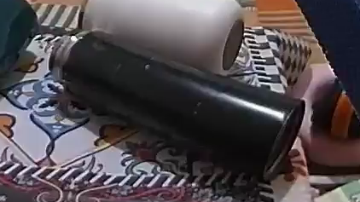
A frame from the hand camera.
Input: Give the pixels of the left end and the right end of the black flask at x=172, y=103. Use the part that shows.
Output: x=49, y=50 and x=297, y=146
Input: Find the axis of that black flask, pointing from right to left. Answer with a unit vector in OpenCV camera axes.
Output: x=-0.84, y=-0.36, z=0.41
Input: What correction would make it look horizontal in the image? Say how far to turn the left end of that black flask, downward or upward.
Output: turn it 21 deg downward
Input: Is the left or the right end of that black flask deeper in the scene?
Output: the left end
